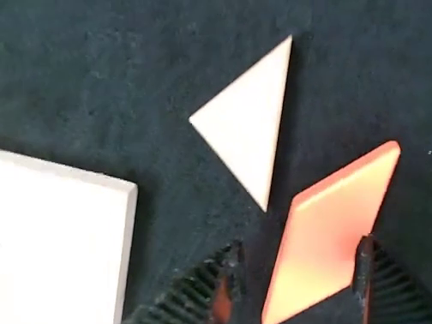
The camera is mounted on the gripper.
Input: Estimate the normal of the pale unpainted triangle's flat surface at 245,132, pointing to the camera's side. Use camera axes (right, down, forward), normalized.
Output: x=-0.19, y=0.26, z=-0.95
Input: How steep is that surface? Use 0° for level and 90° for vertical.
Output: 4 degrees
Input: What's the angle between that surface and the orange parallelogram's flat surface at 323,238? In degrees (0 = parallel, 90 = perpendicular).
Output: 6 degrees
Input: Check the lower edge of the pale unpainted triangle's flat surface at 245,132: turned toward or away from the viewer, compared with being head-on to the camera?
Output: away
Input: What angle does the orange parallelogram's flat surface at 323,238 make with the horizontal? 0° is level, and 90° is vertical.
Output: 3 degrees
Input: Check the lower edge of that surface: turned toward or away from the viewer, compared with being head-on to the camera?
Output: away
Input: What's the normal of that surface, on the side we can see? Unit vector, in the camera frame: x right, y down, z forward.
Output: x=-0.09, y=0.32, z=-0.94
